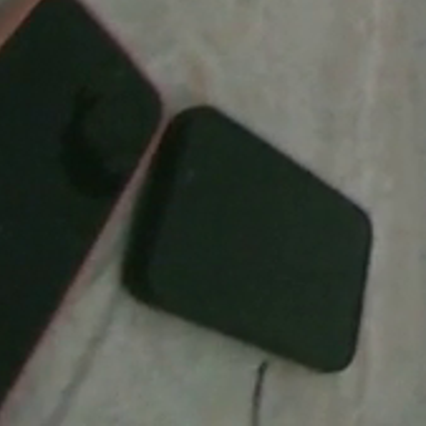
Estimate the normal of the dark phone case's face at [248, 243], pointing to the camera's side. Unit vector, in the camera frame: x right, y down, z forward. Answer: x=0.81, y=-0.05, z=-0.58
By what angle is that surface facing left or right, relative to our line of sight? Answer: 56 degrees right
